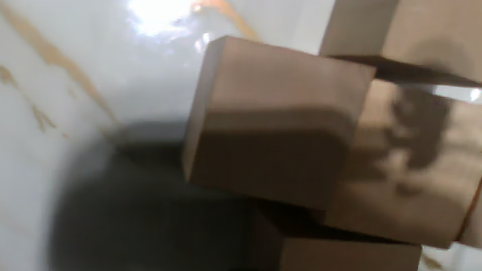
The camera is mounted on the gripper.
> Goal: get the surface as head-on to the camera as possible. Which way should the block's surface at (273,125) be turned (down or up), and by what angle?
Turn it up by 8 degrees.
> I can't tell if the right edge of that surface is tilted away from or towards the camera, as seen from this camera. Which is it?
Away.
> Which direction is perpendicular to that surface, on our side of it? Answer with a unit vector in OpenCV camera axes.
(0.18, 0.15, -0.97)
